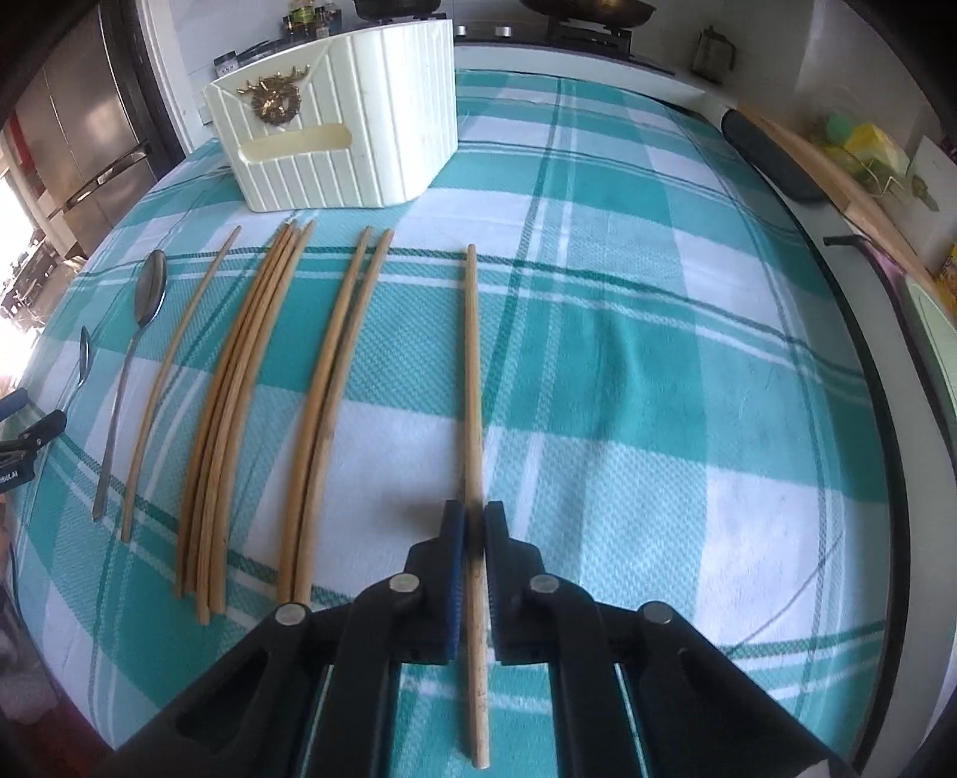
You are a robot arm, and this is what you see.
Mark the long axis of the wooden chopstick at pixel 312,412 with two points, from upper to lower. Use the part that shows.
369,226 and 284,603
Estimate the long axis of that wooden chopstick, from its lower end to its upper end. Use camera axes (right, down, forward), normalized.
(0.02, -0.87, 0.49)
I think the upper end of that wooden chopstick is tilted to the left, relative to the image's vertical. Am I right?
No
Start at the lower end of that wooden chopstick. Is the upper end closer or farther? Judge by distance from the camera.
Farther
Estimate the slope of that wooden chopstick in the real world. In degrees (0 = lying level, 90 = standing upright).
0 degrees
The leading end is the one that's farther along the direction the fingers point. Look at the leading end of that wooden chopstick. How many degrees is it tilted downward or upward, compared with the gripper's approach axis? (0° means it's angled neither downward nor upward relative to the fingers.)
49 degrees upward
